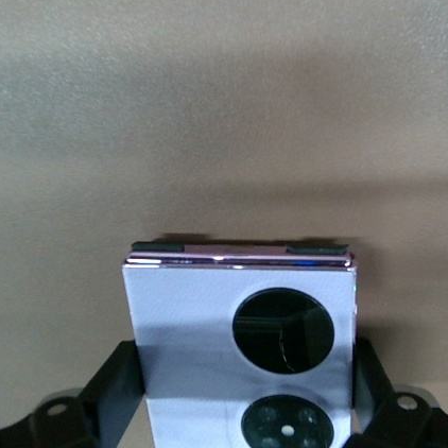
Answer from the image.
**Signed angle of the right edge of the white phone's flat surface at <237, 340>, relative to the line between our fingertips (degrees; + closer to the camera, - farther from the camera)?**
7

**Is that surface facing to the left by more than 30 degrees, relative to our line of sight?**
No.

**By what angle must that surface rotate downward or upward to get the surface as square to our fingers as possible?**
Turn it 12 degrees up.

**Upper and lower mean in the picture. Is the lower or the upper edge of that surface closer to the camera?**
Upper.

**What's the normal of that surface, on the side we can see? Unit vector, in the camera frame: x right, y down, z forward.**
[-0.22, 0.36, -0.91]

